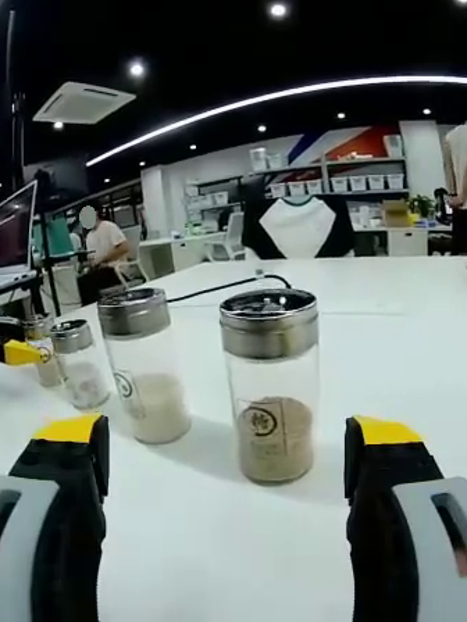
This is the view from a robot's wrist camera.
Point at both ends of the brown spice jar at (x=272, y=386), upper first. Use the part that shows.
(x=265, y=288) and (x=276, y=484)
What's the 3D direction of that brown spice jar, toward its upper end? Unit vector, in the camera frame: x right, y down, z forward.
[-0.11, -0.96, -0.27]
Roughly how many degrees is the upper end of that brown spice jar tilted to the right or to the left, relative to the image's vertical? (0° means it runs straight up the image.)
To the left by 3 deg
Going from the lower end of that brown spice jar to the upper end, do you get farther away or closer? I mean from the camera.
Closer
